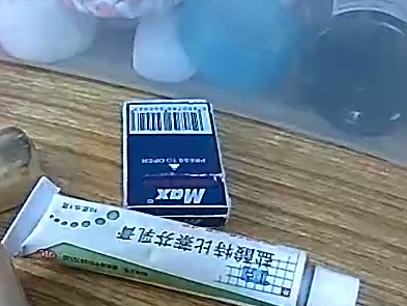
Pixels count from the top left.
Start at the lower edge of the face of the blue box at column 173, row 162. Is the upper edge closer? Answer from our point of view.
Nope.
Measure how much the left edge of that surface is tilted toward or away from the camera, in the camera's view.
2 deg toward.
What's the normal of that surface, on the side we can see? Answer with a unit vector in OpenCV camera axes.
[0.05, -0.78, -0.63]
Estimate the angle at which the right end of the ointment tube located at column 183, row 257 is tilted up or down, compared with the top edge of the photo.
14 deg down.
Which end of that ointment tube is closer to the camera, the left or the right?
Right.
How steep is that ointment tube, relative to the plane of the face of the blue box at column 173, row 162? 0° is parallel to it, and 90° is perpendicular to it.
1 deg.
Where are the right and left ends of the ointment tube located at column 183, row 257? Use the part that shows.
column 356, row 302 and column 9, row 213
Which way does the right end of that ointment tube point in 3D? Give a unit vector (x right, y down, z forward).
[0.97, 0.20, -0.14]
